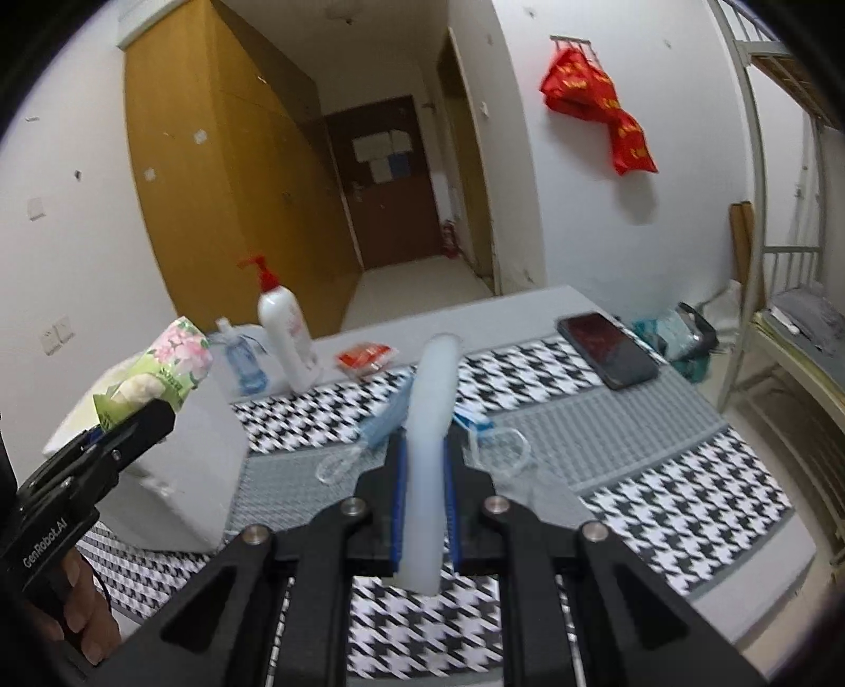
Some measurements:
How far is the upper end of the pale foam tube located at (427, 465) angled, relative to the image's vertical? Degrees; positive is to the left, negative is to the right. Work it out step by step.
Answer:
Ends: upper (435, 333); lower (419, 594)
Result: -4
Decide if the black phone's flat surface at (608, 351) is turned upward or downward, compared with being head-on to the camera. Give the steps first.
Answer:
Normal (right, down, forward): (-0.22, -0.85, -0.48)
Result: up
